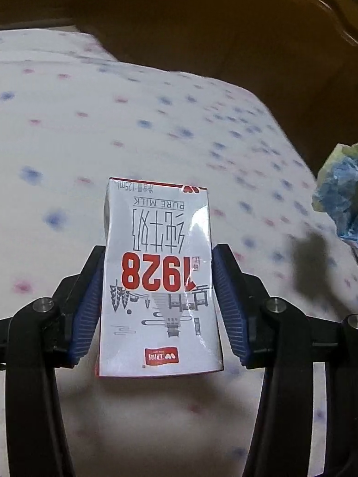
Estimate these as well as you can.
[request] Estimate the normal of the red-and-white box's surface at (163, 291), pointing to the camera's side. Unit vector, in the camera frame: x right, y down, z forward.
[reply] x=0.24, y=-0.33, z=-0.91
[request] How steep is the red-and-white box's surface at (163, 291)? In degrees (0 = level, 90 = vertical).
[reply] 11°
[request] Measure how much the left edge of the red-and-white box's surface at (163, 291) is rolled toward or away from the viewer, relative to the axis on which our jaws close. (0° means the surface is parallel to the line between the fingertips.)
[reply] toward by 10°
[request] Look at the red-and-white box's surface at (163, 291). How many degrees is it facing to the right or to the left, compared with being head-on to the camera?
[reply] right by 11°
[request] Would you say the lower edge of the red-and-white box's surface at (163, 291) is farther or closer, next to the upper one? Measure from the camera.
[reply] closer
